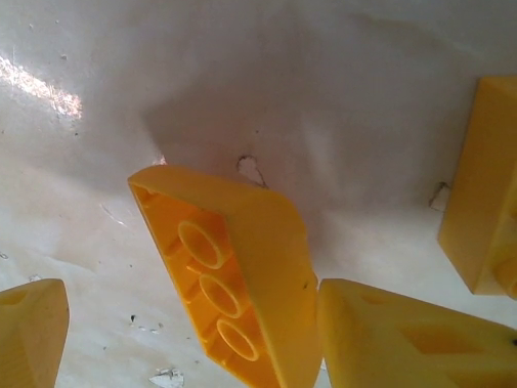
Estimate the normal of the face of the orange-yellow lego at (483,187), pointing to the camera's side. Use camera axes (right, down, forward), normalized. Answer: [-1.00, 0.02, -0.09]
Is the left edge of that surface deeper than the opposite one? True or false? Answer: True
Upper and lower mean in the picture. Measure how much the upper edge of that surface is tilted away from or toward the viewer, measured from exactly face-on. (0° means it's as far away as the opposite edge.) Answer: Toward the viewer by 5°
